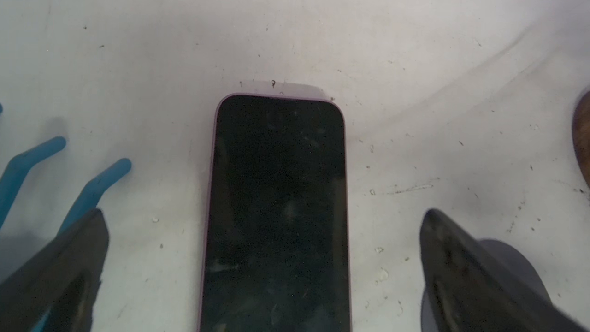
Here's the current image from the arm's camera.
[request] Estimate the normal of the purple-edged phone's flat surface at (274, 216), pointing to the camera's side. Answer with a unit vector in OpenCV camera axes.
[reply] (0.26, 0.03, -0.96)
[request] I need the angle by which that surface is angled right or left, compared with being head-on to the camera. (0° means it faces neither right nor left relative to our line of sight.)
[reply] Right by 12°
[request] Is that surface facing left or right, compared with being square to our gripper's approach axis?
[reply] Right
